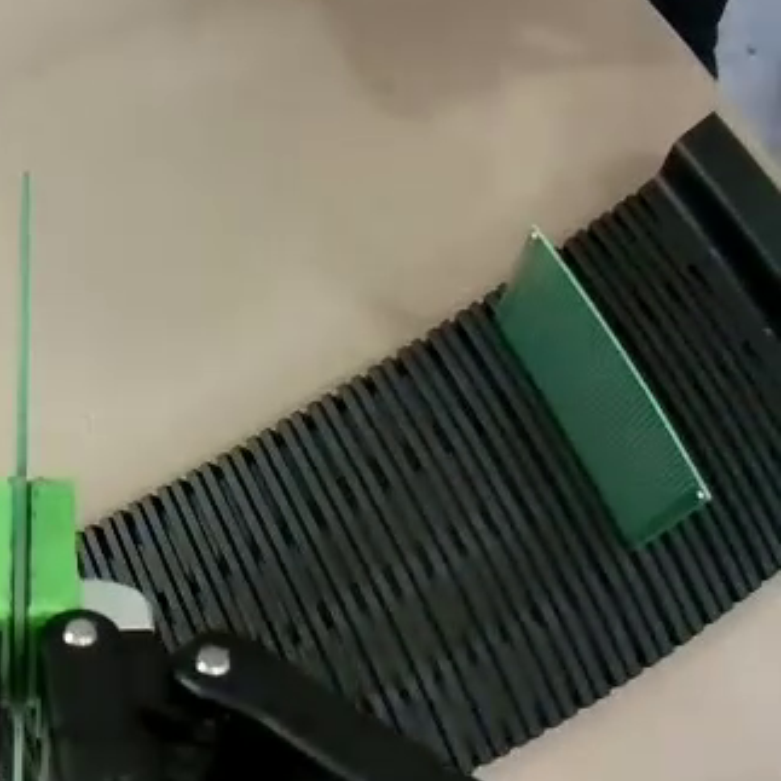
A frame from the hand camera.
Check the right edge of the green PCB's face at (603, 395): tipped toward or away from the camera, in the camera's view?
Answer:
toward the camera
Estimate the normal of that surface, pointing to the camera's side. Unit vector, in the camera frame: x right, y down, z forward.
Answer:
x=-0.86, y=0.43, z=-0.27
